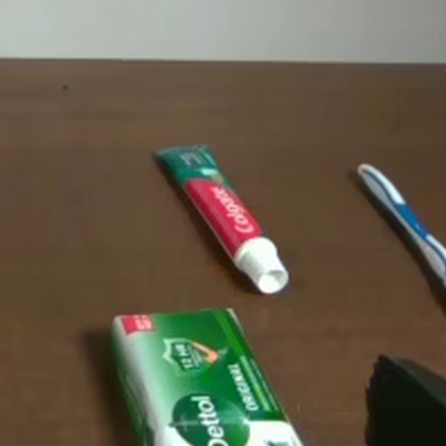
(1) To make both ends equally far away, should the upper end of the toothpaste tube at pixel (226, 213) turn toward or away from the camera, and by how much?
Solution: Turn it 51° toward the camera.
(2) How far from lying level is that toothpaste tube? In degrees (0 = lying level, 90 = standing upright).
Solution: 2°.
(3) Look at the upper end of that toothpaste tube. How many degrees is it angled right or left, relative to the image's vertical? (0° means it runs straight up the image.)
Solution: 34° left.
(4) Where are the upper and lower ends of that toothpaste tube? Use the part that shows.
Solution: (176, 140) and (278, 291)
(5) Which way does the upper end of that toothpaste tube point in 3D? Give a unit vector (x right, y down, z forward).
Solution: [-0.34, -0.55, 0.76]
